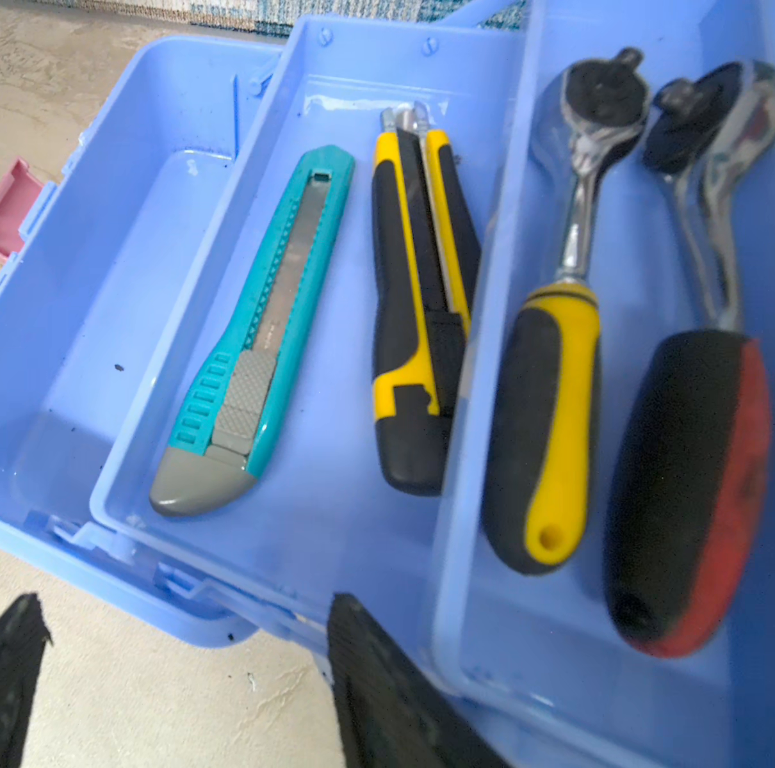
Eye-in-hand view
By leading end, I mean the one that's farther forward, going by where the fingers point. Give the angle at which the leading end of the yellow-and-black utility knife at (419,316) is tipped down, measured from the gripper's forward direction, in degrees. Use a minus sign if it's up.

-39

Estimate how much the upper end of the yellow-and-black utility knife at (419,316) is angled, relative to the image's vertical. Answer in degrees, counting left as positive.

-1

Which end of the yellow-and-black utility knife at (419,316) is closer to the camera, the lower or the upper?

the lower end

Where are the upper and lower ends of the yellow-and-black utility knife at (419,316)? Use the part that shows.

(421,120) and (416,495)

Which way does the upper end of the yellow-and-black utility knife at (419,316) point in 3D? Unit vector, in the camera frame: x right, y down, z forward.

(0.04, -0.89, 0.46)

